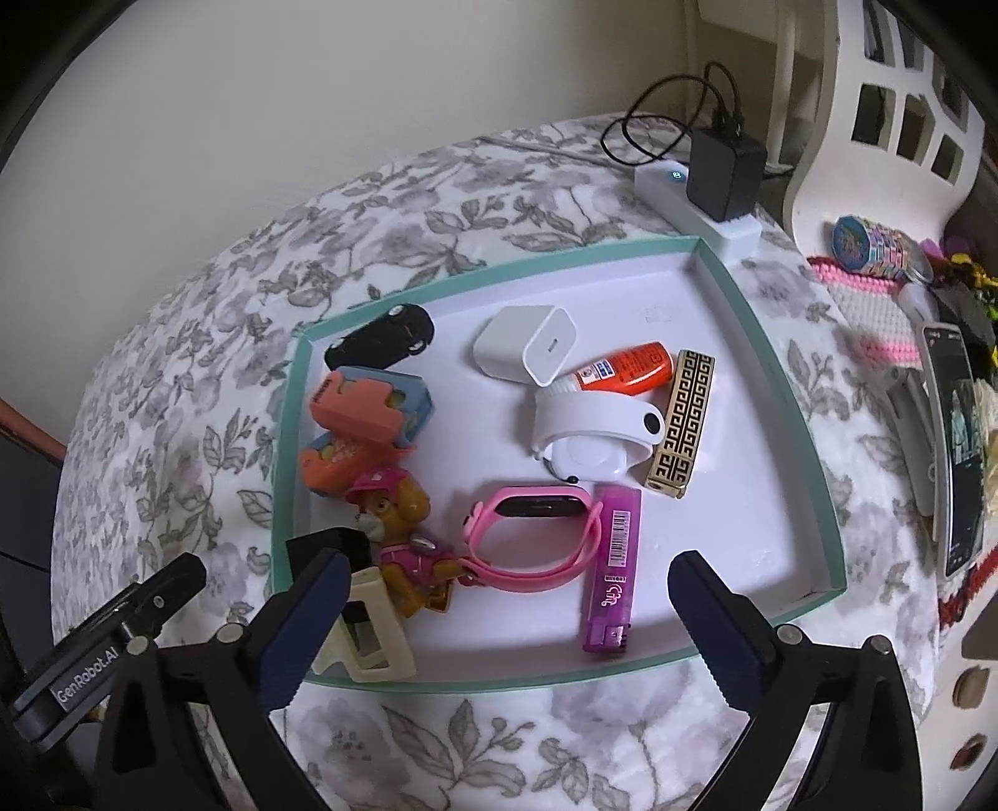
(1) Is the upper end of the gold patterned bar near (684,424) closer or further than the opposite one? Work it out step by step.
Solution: Ends: upper (698,352); lower (665,495)
Axis, lower to upper (right, down, forward): x=0.40, y=-0.85, z=0.35
Result: Further
